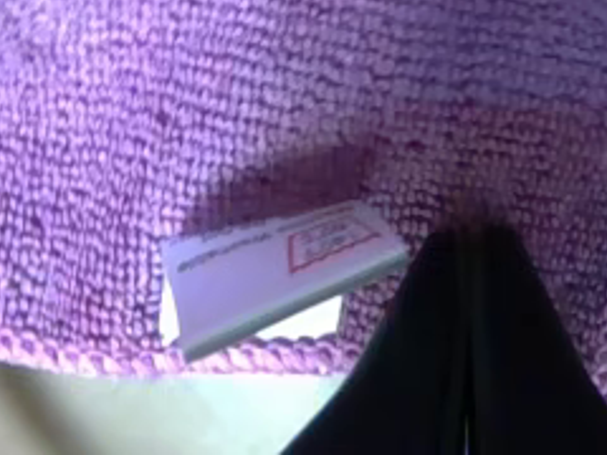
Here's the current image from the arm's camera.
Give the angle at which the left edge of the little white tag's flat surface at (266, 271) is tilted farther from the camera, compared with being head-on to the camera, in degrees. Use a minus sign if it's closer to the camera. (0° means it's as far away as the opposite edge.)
21
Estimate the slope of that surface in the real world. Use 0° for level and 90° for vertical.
50 deg
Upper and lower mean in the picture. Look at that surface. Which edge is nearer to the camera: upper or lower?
the lower edge
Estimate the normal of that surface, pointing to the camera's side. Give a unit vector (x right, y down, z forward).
x=-0.30, y=-0.37, z=-0.88
